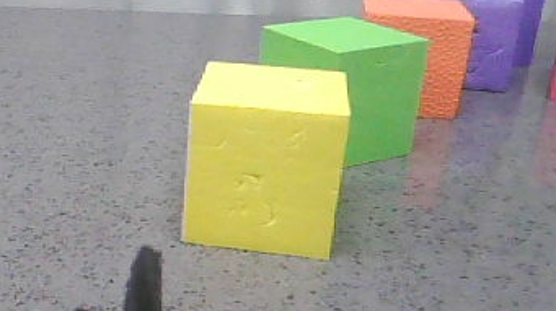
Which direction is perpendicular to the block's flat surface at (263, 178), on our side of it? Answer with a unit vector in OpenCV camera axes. x=-0.05, y=0.38, z=-0.92
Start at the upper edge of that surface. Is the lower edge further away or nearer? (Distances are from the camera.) further away
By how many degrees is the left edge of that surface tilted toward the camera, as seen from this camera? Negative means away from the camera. -4
